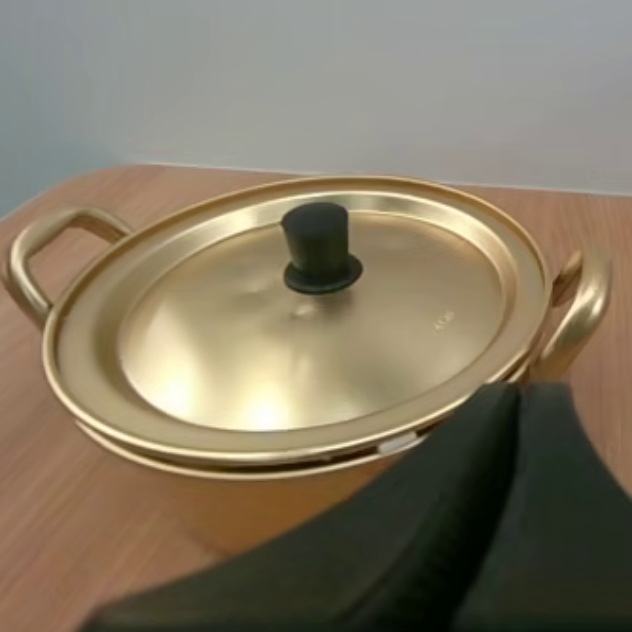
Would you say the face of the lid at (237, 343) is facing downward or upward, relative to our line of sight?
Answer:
up
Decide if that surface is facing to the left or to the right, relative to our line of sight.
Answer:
left
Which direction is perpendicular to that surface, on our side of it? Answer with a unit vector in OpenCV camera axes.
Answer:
[-0.30, -0.77, -0.56]
